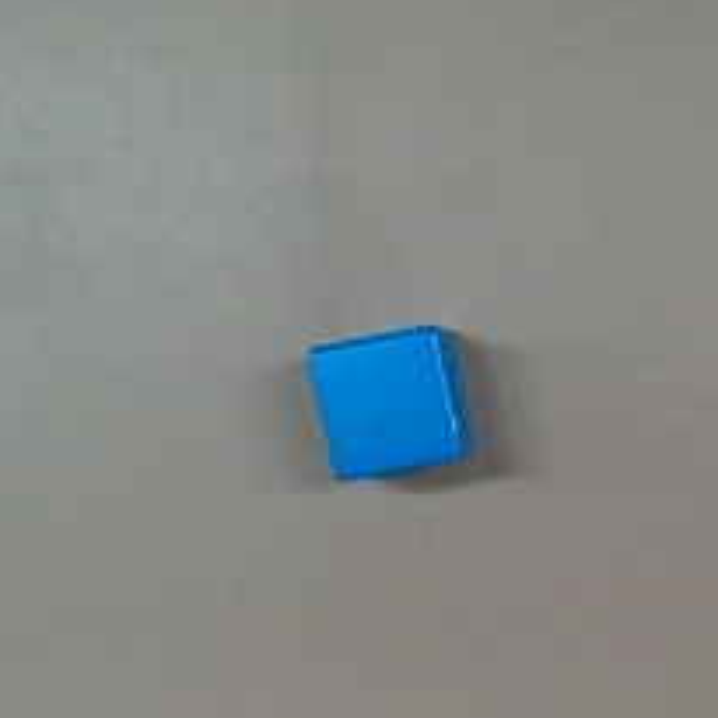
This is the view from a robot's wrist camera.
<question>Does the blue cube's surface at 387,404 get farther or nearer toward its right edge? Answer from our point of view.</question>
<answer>nearer</answer>
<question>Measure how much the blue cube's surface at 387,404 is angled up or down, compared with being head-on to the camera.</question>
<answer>down by 2 degrees</answer>
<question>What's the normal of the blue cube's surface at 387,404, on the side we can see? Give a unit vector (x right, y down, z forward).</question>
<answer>x=-0.16, y=0.00, z=-0.99</answer>
